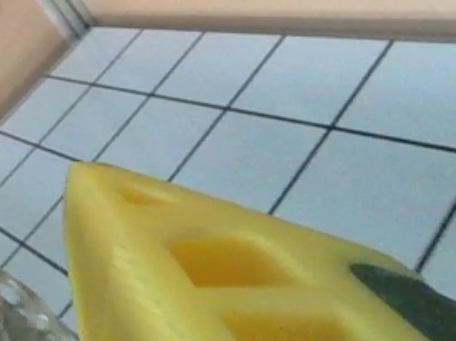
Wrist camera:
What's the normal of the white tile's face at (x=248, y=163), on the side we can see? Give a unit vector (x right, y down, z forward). [-0.43, -0.66, -0.62]
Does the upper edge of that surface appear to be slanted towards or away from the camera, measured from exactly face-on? away
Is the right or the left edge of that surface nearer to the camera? right
